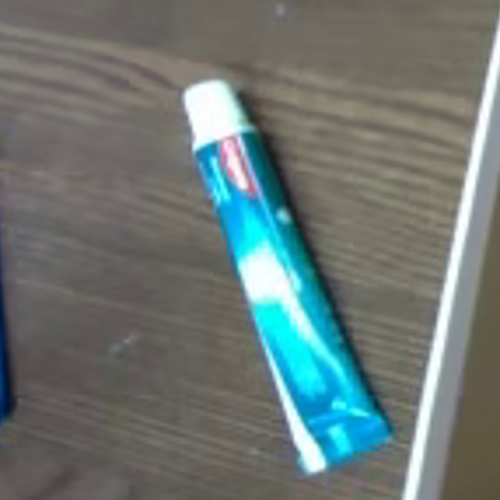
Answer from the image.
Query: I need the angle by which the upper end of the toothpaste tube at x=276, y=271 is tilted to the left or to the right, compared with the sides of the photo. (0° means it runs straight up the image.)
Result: Left by 21°.
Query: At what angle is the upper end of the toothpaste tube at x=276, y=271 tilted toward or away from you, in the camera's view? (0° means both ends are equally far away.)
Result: Away by 8°.
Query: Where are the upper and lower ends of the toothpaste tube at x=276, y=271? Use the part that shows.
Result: x=204, y=82 and x=348, y=457
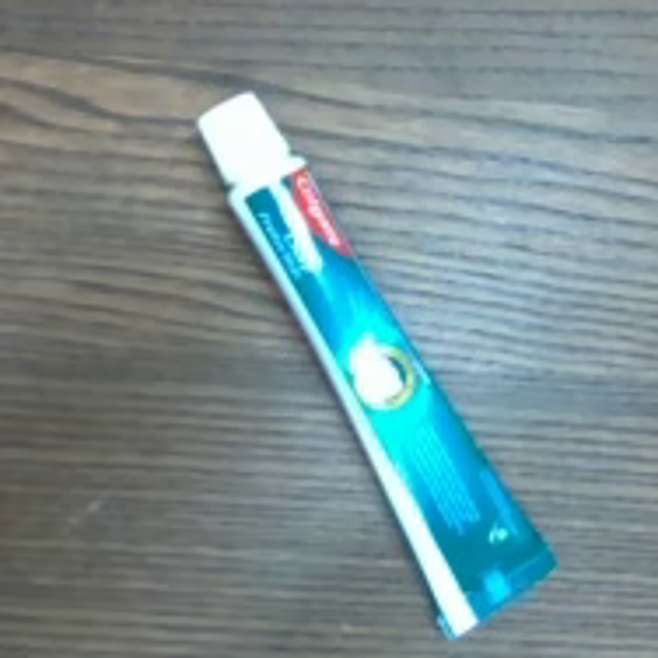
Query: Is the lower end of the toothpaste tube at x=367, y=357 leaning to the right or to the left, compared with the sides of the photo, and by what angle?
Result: Right by 30°.
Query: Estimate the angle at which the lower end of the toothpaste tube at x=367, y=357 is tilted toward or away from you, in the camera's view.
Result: Away by 9°.
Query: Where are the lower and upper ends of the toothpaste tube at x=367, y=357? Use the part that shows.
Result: x=510, y=605 and x=222, y=105
